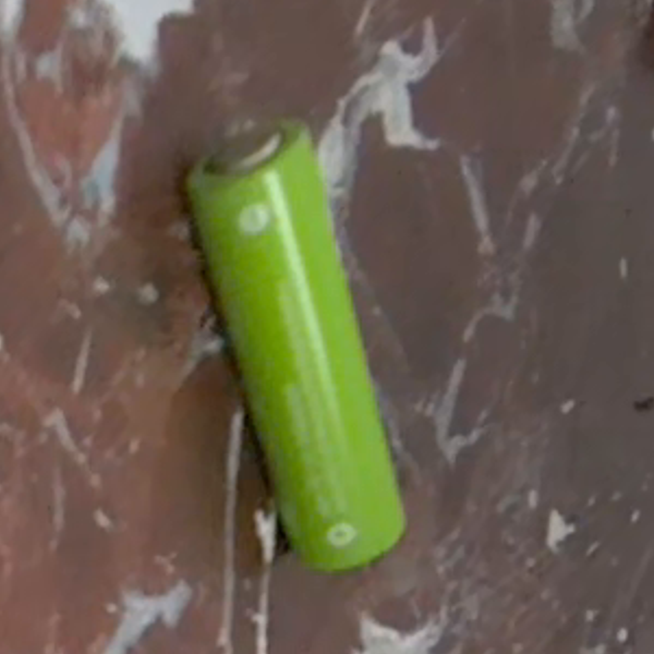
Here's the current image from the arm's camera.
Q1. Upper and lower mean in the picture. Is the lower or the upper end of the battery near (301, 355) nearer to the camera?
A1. upper

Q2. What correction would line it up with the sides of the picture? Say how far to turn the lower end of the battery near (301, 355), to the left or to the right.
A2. turn it left by 14 degrees

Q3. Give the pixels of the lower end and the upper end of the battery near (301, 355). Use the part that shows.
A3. (354, 567) and (246, 134)

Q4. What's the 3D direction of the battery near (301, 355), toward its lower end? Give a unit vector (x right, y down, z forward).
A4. [0.28, 0.86, 0.43]

